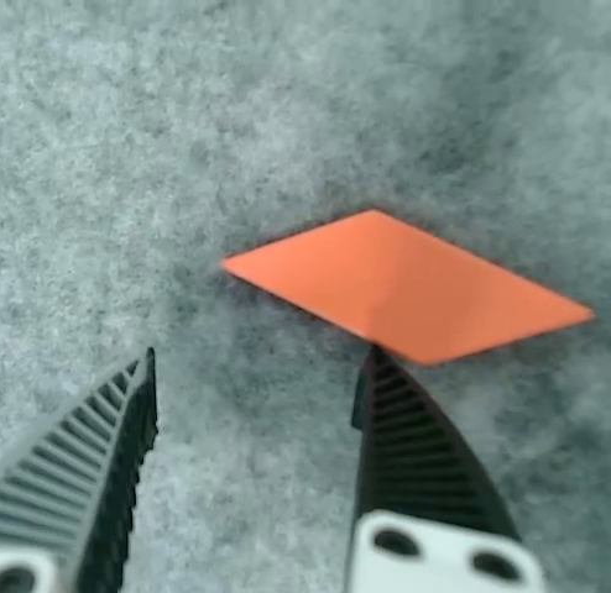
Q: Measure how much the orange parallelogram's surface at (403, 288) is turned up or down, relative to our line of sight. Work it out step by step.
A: Normal (right, down, forward): [0.02, 0.05, -1.00]
Result: 2° down
